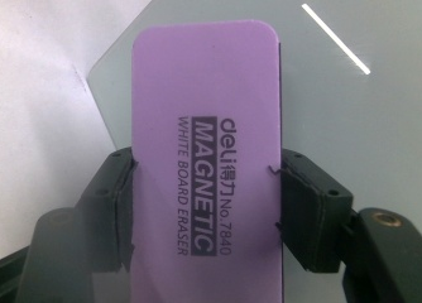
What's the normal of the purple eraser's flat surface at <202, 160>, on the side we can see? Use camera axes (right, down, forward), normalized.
(0.00, -0.07, -1.00)
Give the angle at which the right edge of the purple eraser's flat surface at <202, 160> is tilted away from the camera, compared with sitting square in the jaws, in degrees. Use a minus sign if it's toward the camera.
-7
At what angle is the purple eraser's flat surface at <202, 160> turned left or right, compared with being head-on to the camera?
2° left
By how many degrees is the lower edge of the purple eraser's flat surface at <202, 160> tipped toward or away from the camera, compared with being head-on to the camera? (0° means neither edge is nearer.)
2° toward the camera
